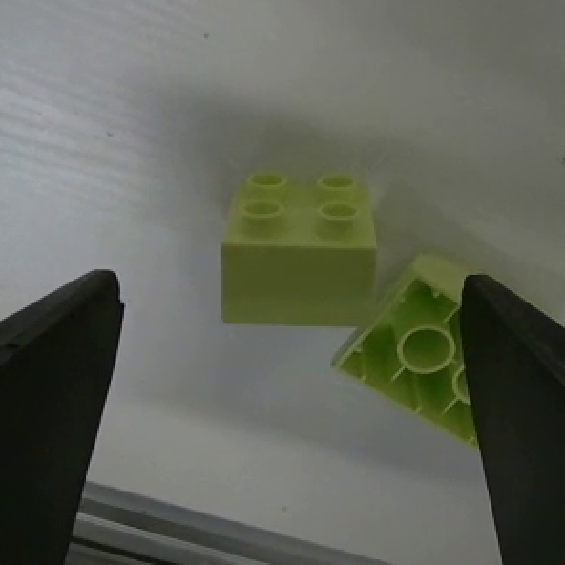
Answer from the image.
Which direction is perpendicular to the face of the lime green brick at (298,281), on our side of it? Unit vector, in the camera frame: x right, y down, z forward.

[-0.04, 0.48, -0.88]

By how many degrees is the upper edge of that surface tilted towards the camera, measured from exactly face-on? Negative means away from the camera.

28

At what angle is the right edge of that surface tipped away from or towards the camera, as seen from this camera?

towards by 1 degree

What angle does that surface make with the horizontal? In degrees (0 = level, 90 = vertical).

2 degrees

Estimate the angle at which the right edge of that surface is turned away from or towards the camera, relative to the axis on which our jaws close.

away by 1 degree

